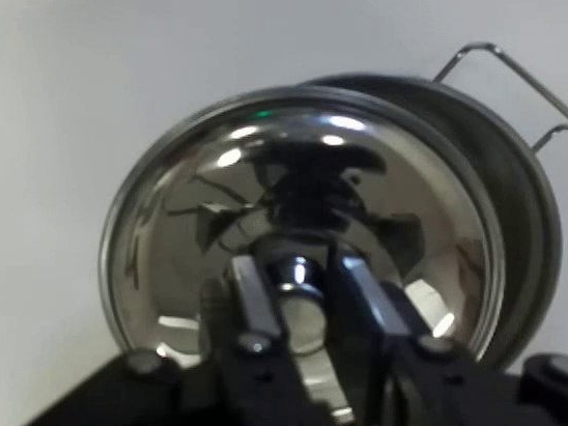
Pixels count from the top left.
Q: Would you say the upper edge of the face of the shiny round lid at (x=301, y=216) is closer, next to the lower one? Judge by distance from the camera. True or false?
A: true
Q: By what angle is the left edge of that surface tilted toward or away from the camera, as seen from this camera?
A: 4° toward the camera
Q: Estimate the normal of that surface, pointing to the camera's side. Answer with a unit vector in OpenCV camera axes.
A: x=0.05, y=0.28, z=-0.96
